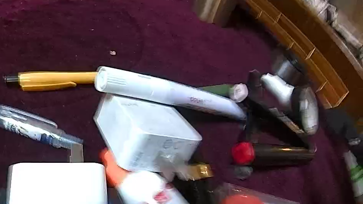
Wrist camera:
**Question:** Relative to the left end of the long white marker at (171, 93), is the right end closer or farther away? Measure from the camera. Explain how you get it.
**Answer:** Ends: right (245, 112); left (94, 78)
Axis, left to right (right, down, forward): [0.71, 0.13, 0.69]
Result: Farther away

